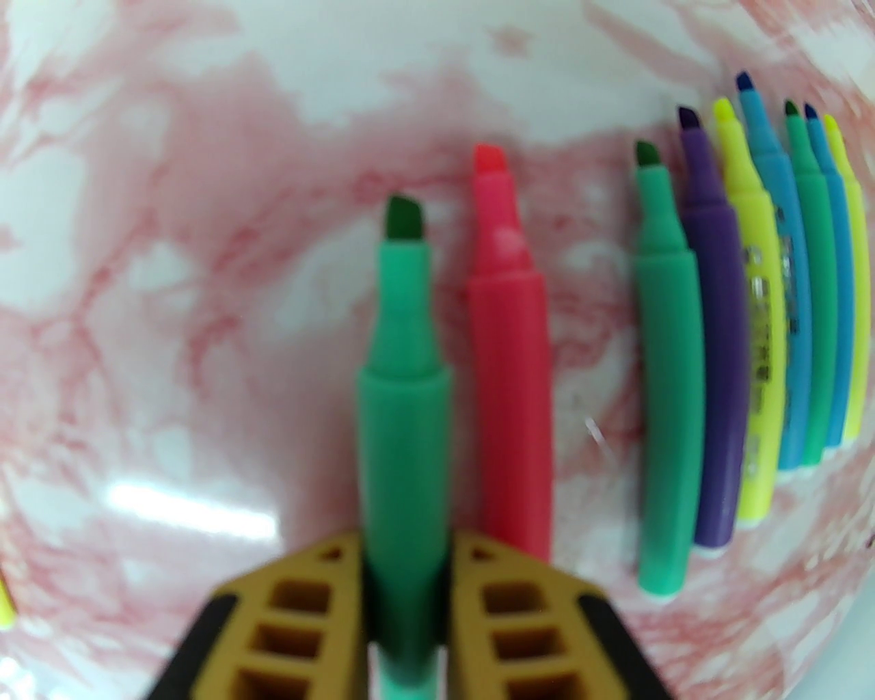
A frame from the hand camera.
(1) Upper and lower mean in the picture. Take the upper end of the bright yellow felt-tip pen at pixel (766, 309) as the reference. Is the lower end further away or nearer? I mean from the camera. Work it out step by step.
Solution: Ends: lower (756, 525); upper (721, 98)
Axis, upper to lower (right, down, forward): [0.18, 0.97, 0.14]
Result: Further away
